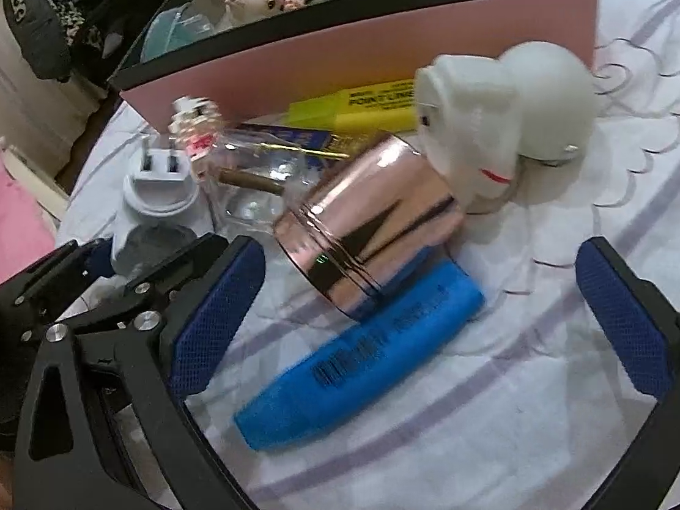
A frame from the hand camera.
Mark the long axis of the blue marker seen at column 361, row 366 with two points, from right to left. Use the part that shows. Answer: column 470, row 276 and column 245, row 441
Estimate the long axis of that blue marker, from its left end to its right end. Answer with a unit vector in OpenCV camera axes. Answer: x=0.79, y=-0.61, z=-0.03
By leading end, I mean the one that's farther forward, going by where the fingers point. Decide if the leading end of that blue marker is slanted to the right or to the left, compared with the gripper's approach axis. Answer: to the right
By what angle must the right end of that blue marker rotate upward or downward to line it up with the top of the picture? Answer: turn it downward by 36°
